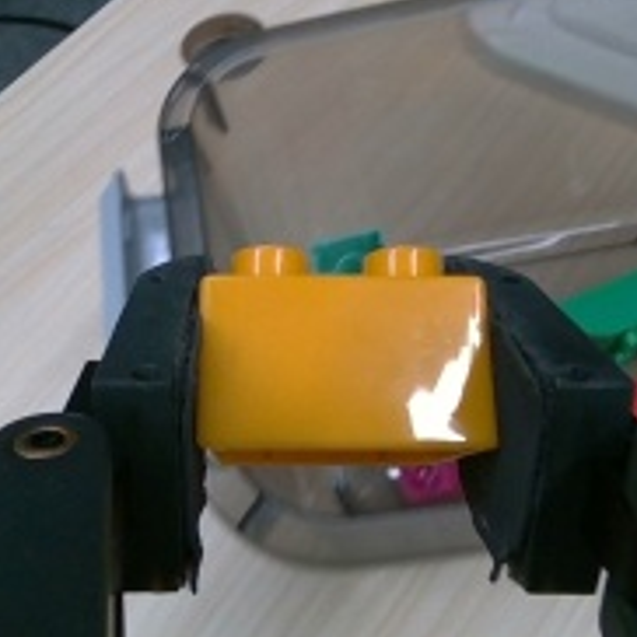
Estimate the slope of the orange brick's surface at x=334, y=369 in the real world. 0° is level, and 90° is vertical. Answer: 15°.
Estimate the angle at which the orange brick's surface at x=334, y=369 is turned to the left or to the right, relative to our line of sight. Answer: 5° right.
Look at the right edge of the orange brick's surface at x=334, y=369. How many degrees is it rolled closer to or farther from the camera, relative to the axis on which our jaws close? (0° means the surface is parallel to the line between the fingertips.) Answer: 0°.
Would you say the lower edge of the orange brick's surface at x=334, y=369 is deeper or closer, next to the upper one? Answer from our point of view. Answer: Closer.
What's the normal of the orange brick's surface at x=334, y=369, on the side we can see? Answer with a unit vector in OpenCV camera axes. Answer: [0.07, -0.25, -0.97]
